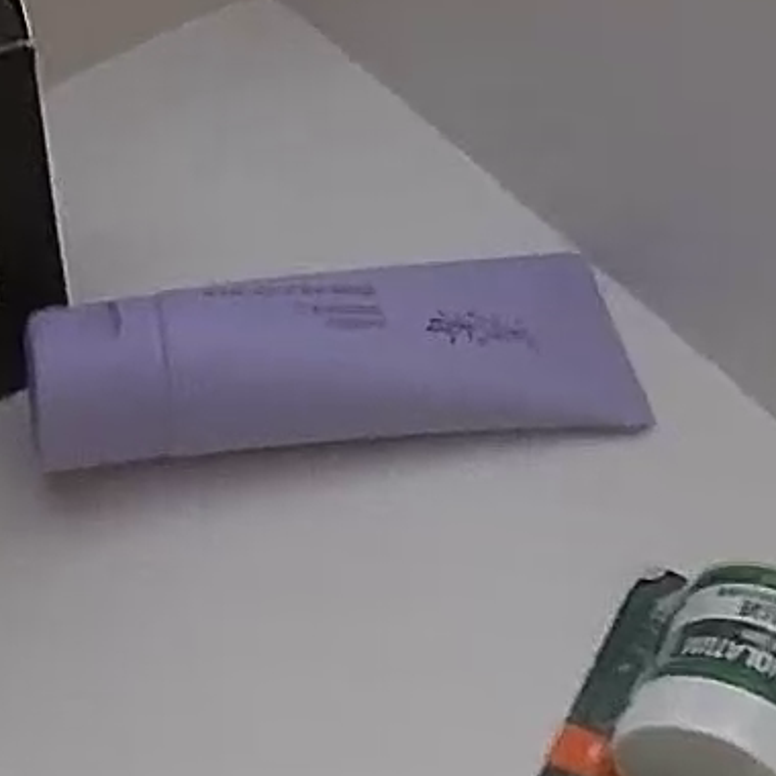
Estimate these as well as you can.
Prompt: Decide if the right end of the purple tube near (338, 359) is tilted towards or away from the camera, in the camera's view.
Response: Away

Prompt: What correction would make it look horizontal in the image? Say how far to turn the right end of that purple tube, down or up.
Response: Turn it 6° down

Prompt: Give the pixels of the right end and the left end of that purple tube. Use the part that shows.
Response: (650, 335) and (29, 399)

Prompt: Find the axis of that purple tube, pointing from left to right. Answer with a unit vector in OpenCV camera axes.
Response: (0.93, -0.08, 0.35)

